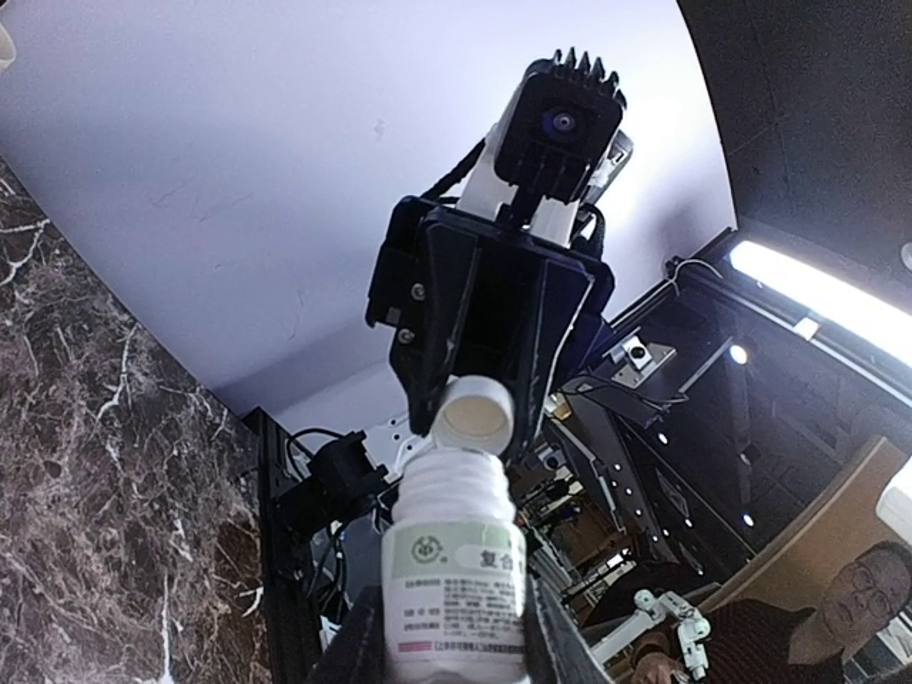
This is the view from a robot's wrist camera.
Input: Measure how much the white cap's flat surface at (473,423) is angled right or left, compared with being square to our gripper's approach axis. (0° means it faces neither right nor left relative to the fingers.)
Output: 2° right
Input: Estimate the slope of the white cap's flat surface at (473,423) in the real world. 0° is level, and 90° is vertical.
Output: 88°
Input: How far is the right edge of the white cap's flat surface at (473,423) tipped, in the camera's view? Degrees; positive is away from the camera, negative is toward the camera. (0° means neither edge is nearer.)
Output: 4
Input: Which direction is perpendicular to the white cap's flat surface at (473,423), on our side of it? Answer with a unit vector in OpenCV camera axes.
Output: [0.04, -0.03, -1.00]
